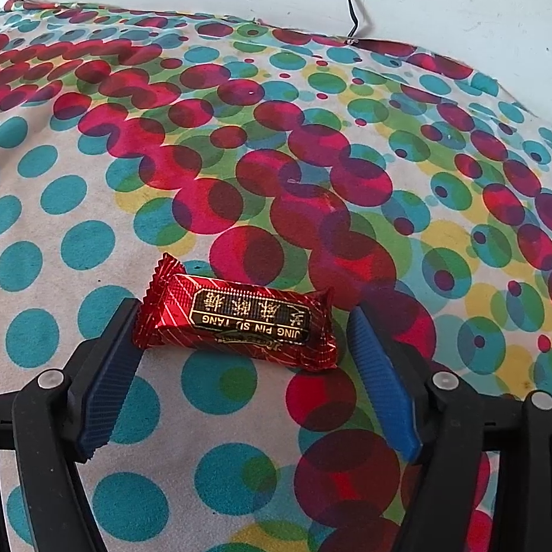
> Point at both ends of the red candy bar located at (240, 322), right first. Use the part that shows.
(341, 340) and (140, 298)
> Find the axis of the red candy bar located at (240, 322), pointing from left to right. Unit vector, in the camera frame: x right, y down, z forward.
(0.98, 0.20, 0.09)
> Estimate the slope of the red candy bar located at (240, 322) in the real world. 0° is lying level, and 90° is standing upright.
5 degrees
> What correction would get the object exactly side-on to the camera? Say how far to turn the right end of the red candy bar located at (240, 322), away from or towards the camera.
turn it towards the camera by 1 degree
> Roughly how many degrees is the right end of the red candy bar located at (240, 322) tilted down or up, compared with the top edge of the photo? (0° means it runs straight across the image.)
down by 12 degrees
